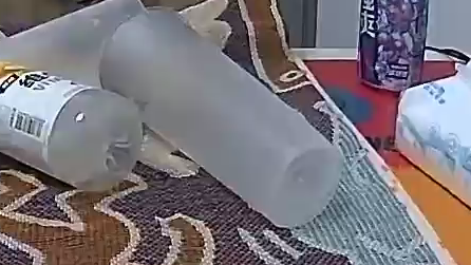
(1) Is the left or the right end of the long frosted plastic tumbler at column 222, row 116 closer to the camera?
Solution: Right.
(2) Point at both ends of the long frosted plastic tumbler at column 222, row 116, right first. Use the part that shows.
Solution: column 321, row 211 and column 117, row 26
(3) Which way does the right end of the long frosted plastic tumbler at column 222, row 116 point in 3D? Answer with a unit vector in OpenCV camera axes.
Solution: x=0.59, y=0.53, z=-0.61
